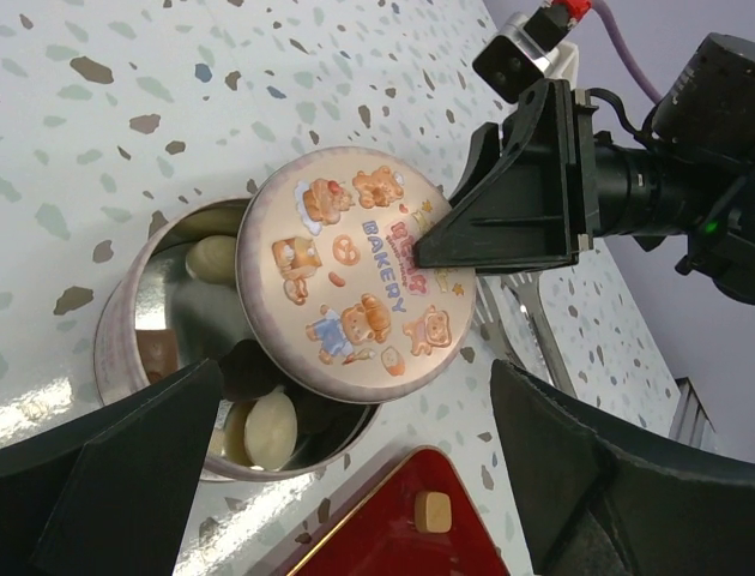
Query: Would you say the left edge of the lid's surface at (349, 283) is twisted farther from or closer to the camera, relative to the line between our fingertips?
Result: Closer to the camera.
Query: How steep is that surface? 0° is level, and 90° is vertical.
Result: 14°.
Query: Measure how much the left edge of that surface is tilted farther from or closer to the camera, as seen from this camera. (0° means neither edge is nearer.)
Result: Closer to the camera by 25°.
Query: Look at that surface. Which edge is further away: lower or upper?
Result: The upper edge.
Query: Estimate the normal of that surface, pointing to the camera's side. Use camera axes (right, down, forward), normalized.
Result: [0.45, -0.25, -0.85]
